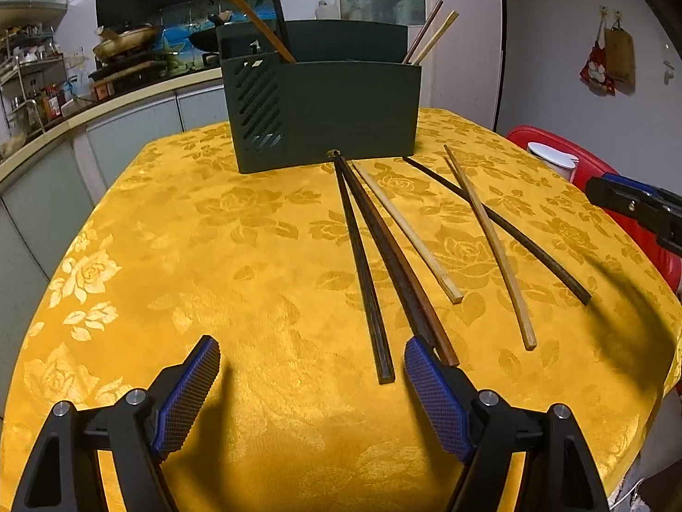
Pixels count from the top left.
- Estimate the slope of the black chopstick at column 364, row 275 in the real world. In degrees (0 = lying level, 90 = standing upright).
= 1°
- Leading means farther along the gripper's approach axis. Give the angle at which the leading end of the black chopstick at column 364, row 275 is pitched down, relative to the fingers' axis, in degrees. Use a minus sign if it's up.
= -27
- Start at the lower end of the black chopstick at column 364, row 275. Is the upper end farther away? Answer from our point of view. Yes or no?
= yes
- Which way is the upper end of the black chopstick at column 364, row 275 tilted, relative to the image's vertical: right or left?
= left
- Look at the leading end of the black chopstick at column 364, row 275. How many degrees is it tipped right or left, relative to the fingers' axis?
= 1° left
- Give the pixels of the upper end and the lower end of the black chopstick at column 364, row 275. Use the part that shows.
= column 336, row 167 and column 387, row 383
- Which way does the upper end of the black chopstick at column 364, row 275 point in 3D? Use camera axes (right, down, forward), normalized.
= [-0.11, -0.64, 0.76]
